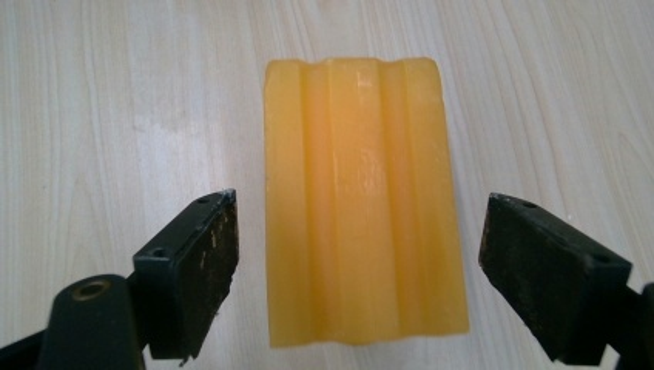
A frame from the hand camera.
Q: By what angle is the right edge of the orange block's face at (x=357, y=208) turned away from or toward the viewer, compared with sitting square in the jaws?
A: 1° away
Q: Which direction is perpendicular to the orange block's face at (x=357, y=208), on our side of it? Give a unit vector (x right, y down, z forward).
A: [0.03, -0.16, -0.99]
